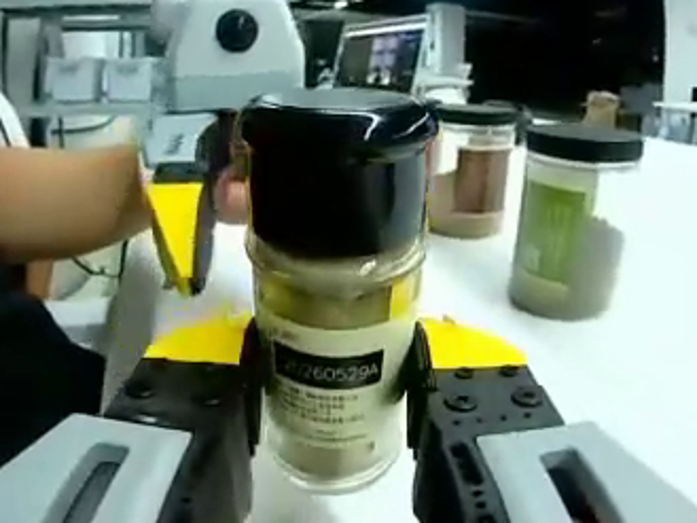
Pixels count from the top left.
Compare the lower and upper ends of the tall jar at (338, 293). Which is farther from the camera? lower
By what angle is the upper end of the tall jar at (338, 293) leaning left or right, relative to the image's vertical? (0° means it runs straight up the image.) right by 2 deg
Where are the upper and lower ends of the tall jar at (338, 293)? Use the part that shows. (343, 89) and (332, 492)
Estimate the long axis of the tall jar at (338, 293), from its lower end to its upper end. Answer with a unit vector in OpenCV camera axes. x=0.03, y=-0.89, z=-0.46
